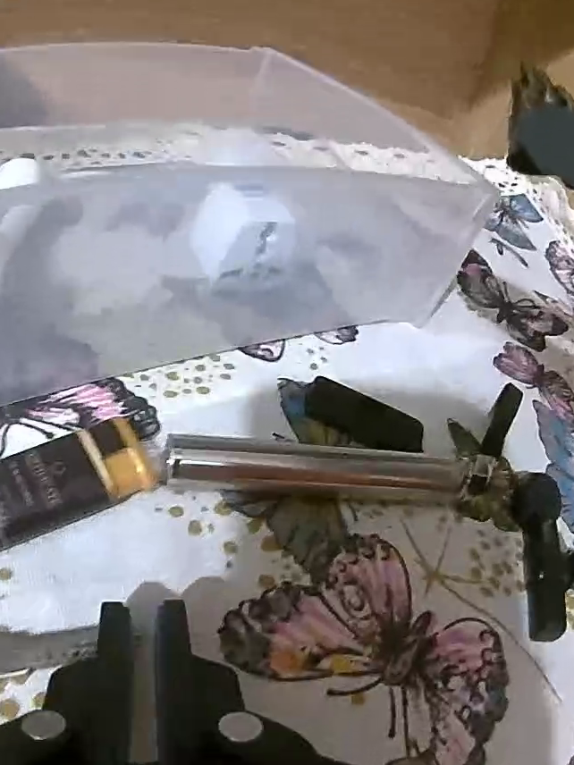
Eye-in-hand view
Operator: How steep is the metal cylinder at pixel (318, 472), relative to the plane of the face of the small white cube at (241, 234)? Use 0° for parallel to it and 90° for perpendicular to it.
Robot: 25 deg
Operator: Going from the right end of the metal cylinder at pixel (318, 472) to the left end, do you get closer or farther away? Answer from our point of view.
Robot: closer
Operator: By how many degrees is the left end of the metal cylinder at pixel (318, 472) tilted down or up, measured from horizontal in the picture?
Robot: 5 deg up
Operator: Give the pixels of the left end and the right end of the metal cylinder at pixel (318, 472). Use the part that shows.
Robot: (166, 459) and (468, 485)
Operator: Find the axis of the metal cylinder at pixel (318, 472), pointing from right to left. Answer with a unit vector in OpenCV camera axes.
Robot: (-0.93, -0.12, -0.35)
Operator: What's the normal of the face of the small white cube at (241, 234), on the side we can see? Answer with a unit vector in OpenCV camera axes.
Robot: (0.51, 0.75, -0.42)
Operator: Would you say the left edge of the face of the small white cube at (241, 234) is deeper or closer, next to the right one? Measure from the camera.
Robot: closer
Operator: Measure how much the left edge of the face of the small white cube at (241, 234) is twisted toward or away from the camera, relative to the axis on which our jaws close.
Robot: 24 deg toward
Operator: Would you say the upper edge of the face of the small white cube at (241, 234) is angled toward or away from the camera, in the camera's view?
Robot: toward
